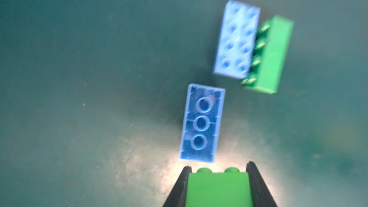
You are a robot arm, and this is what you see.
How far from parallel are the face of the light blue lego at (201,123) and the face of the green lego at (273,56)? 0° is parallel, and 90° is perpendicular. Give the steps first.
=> Normal (right, down, forward): x=-0.05, y=0.09, z=-0.99
Other normal: x=-0.09, y=0.11, z=-0.99
Result: 3°
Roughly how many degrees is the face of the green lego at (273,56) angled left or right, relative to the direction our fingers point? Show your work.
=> Normal (right, down, forward): x=-0.09, y=0.11, z=-0.99
Fingers: x=0.16, y=-0.55, z=0.82
Result: 6° right
